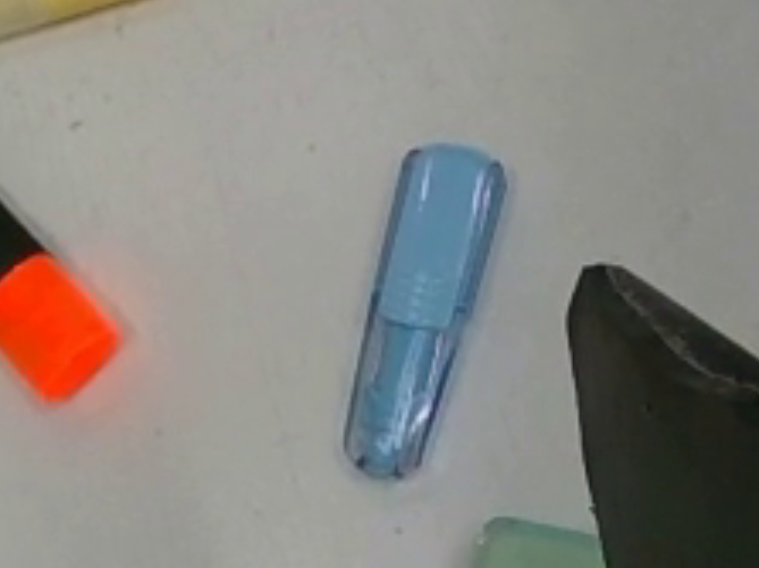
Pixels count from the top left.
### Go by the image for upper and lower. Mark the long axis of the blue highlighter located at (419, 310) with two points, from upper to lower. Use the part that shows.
(462, 145) and (374, 478)

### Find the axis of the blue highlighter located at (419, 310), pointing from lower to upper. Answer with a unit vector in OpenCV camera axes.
[0.26, -0.94, 0.20]

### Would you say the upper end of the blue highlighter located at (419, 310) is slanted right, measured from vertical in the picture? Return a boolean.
True

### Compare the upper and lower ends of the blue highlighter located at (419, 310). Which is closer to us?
Lower

